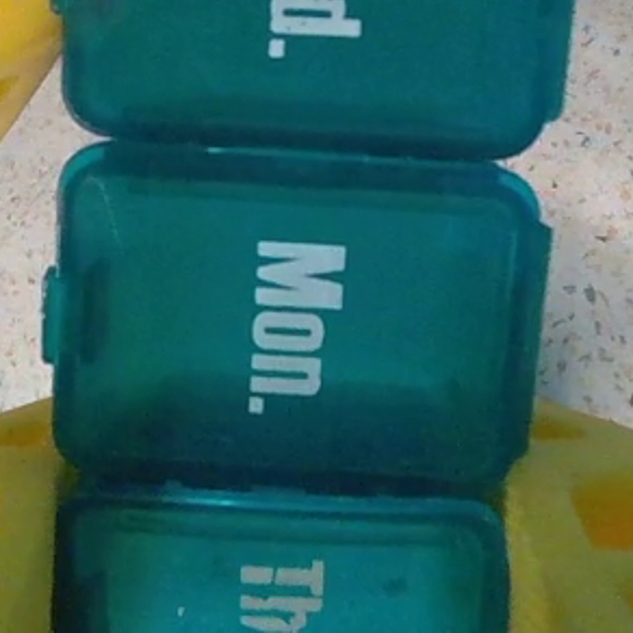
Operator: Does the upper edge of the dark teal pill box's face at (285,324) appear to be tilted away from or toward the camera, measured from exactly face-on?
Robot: Toward the camera
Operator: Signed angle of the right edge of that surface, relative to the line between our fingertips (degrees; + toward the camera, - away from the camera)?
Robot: 2
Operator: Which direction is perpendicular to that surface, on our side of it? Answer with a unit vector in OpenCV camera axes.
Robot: (0.02, 0.31, -0.95)
